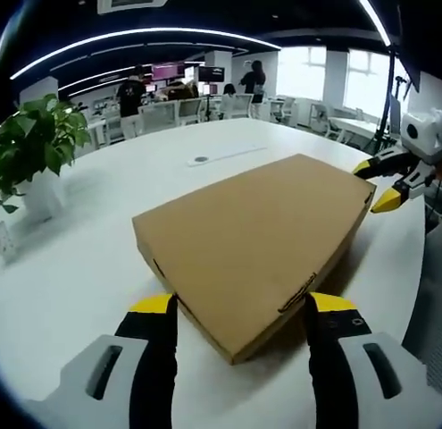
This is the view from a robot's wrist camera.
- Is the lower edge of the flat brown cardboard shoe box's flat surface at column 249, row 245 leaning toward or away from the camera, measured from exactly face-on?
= Toward the camera.
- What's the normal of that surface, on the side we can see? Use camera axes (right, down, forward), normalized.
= x=-0.03, y=-0.78, z=-0.63
